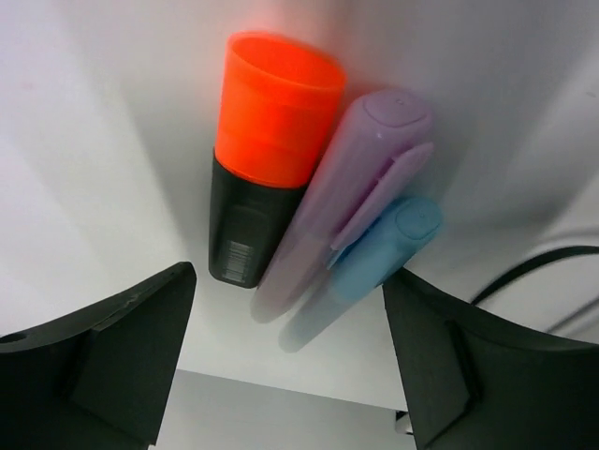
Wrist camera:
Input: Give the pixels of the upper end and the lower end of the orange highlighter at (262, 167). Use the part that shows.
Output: (296, 40) and (231, 284)
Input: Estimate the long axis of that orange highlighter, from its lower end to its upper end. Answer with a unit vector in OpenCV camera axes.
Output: x=0.27, y=-0.61, z=-0.74
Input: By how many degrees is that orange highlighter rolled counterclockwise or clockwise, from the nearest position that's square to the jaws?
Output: CW by 16°
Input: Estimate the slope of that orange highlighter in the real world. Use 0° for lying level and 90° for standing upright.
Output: 4°
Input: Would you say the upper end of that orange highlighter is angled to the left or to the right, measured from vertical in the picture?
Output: right
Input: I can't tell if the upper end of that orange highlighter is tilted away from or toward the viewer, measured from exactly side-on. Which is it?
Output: toward
